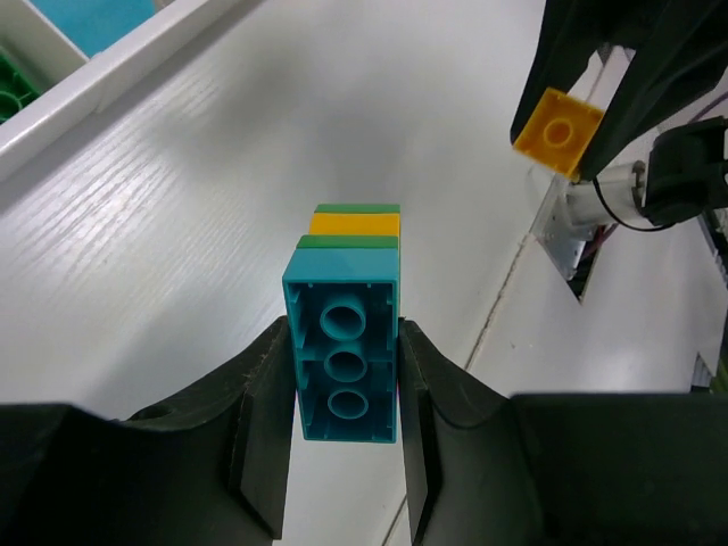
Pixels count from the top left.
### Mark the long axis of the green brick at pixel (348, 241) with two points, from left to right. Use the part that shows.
(297, 241) and (398, 241)

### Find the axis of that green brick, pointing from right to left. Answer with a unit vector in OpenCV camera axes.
[-1.00, 0.00, 0.03]

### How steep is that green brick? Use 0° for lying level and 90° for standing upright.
39°.

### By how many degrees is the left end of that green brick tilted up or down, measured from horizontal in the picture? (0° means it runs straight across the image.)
0°.

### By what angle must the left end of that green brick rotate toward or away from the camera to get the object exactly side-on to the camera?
Turn it toward the camera by 4°.

